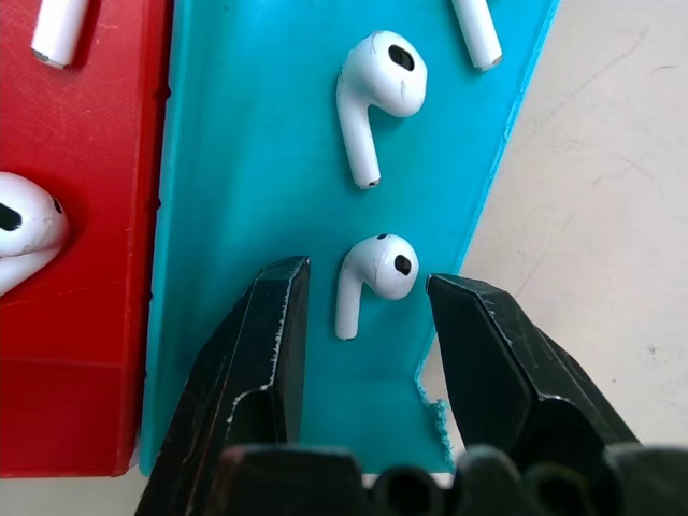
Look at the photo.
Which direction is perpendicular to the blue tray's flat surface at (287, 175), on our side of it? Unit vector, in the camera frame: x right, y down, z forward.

[0.24, 0.36, -0.90]

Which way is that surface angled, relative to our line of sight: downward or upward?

down

